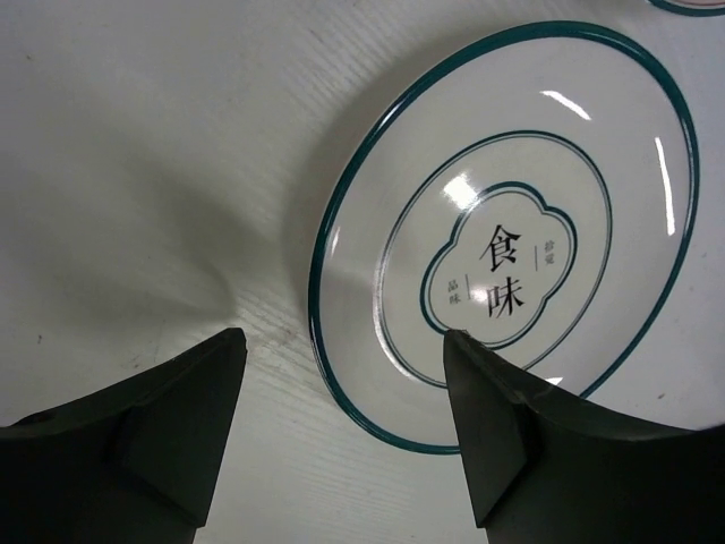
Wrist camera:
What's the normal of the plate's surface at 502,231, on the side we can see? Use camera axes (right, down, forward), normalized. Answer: (0.34, 0.39, -0.85)
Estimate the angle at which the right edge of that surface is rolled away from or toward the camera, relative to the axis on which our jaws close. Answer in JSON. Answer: {"direction": "away", "degrees": 20}
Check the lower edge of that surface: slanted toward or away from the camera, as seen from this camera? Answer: Away.
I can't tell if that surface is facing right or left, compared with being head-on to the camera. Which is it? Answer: Right.
